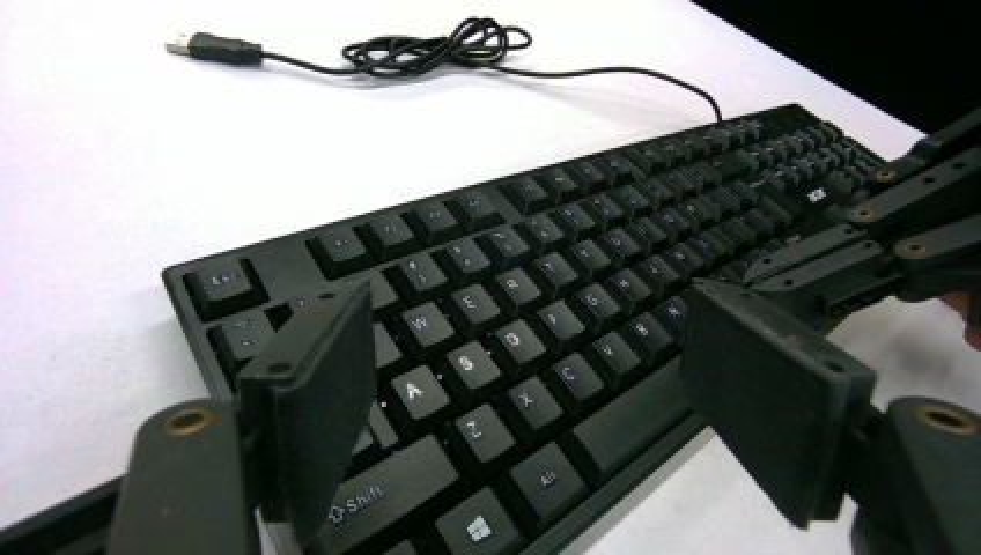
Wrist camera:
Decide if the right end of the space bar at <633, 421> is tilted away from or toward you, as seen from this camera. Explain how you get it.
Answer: Ends: right <690, 374>; left <576, 467>
Axis, left to right (right, down, forward): [0.76, -0.33, 0.55]
Result: Away.
